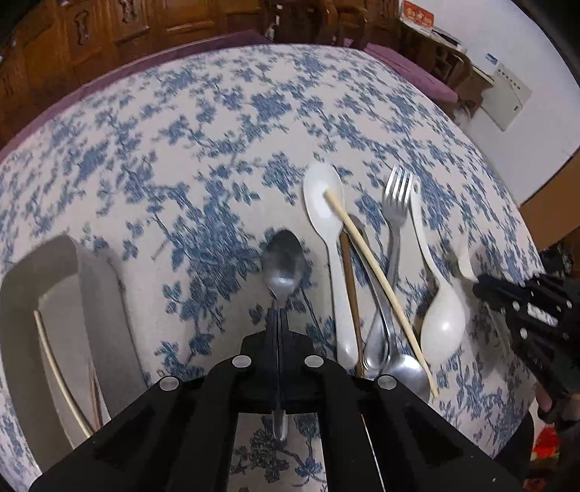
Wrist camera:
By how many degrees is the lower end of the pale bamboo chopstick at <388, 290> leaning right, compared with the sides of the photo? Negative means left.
28
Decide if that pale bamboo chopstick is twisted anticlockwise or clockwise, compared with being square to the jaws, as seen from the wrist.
Anticlockwise.
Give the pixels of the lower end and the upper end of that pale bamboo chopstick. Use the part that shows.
<436, 397> and <325, 189>
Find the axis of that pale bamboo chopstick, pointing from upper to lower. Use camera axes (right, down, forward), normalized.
x=0.48, y=0.84, z=-0.24
